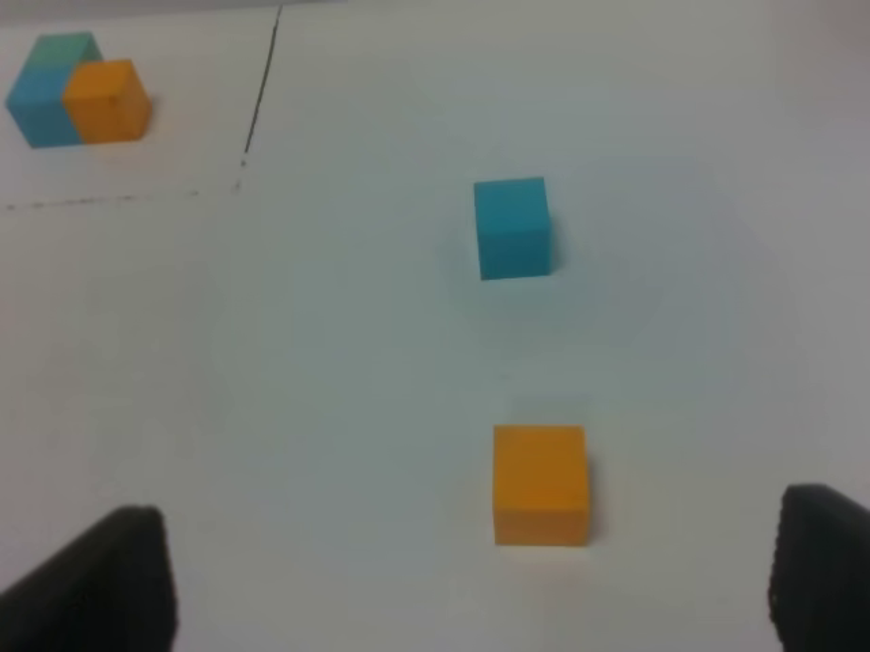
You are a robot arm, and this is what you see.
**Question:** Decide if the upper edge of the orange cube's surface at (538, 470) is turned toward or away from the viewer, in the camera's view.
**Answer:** away from the viewer

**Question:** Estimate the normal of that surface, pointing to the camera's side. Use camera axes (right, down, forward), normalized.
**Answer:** (-0.09, -0.59, -0.80)

